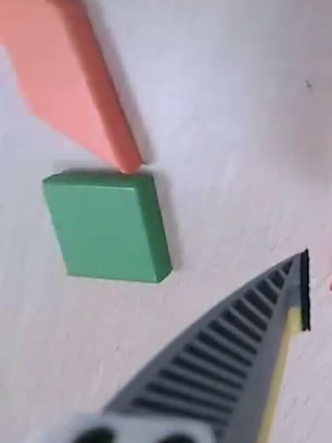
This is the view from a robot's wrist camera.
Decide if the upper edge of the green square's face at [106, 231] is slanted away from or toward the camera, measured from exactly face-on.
Toward the camera
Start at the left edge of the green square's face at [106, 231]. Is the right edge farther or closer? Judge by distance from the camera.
Closer
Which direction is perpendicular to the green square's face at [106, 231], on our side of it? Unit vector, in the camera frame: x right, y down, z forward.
x=-0.52, y=0.39, z=-0.76
